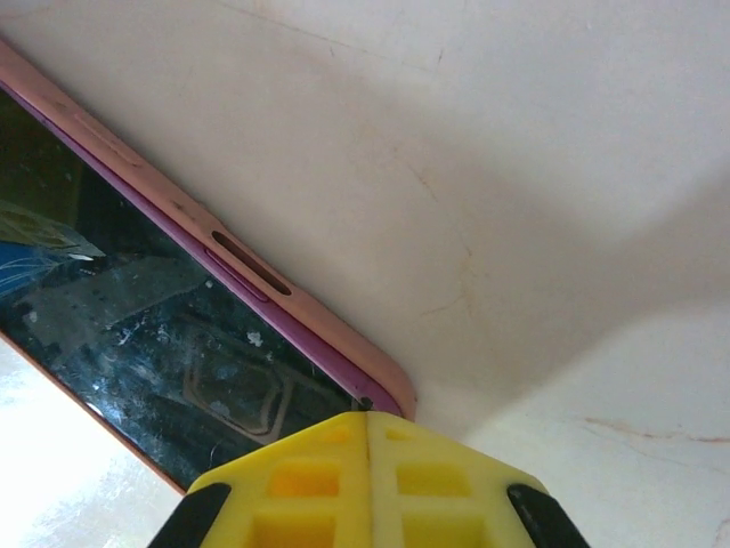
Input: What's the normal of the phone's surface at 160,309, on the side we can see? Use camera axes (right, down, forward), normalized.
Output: (-0.26, 0.30, -0.92)
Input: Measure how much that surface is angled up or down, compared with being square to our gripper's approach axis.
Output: up by 8°
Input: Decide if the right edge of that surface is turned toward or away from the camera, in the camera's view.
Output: toward the camera
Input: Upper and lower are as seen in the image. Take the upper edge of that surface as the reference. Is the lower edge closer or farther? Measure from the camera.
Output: farther
